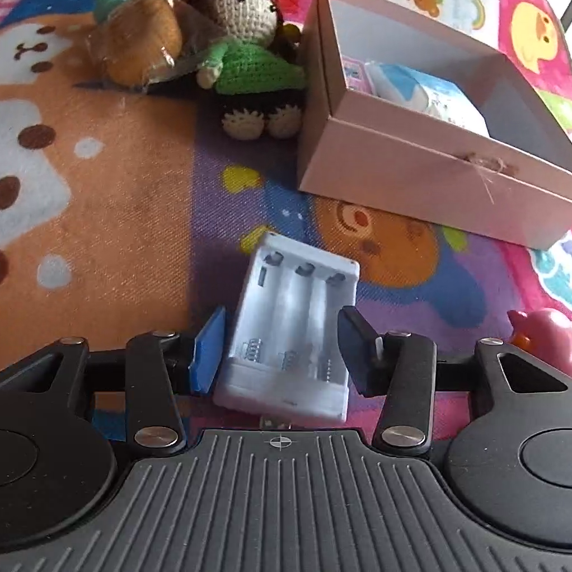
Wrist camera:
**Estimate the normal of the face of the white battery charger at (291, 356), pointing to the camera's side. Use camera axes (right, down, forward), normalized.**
[0.24, -0.60, -0.76]

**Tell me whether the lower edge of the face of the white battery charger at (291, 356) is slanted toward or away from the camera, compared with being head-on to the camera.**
Toward the camera.

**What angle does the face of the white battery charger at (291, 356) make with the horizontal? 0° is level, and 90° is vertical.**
7°.

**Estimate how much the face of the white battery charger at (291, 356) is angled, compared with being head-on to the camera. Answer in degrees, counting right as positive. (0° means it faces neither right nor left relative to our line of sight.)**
17

